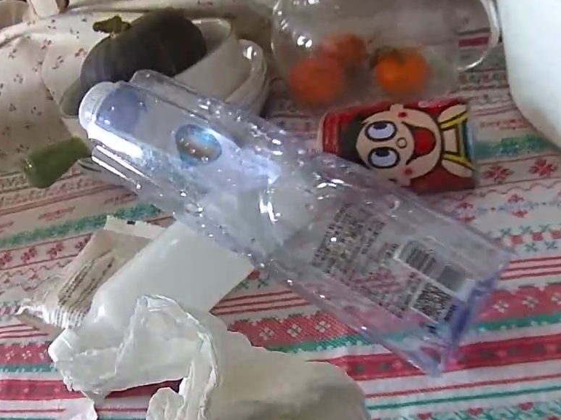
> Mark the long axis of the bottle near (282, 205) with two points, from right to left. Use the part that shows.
(471, 330) and (88, 90)
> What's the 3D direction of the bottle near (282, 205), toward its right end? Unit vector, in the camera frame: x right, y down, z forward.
[0.75, 0.48, -0.44]
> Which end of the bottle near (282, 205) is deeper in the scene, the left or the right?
left
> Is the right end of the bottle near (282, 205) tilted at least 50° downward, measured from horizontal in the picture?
no
